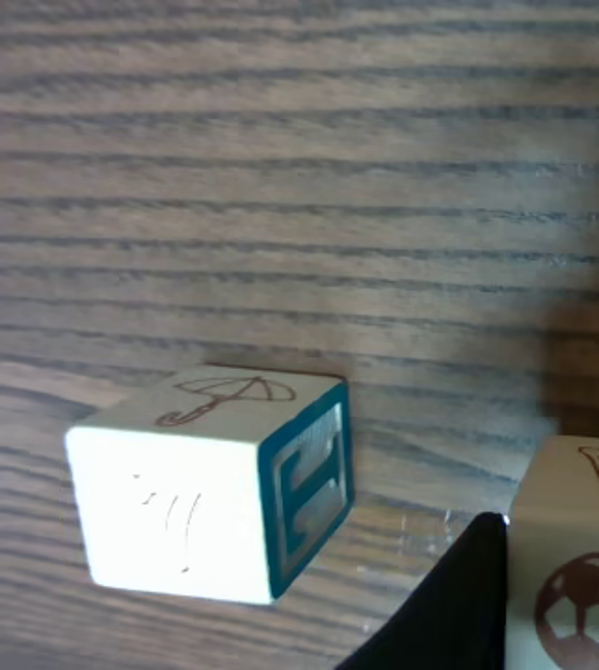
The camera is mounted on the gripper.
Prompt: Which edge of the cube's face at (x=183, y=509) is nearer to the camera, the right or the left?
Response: the right edge

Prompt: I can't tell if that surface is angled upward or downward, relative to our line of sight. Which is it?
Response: downward

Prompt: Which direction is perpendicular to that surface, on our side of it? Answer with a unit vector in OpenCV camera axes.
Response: x=-0.50, y=0.24, z=-0.83

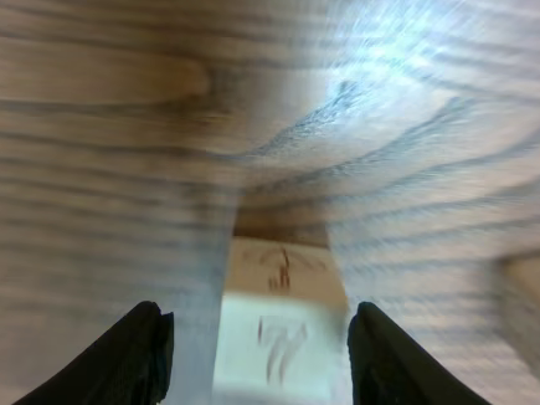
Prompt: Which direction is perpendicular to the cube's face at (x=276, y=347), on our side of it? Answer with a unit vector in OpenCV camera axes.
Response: x=0.03, y=0.11, z=-0.99

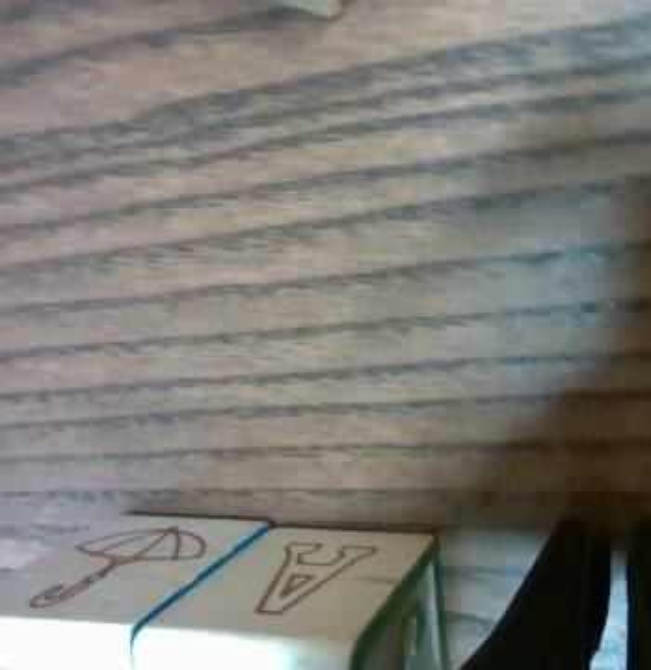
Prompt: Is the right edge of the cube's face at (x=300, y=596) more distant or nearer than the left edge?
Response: nearer

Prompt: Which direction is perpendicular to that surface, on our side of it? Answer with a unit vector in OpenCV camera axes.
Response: x=-0.09, y=-0.98, z=-0.18

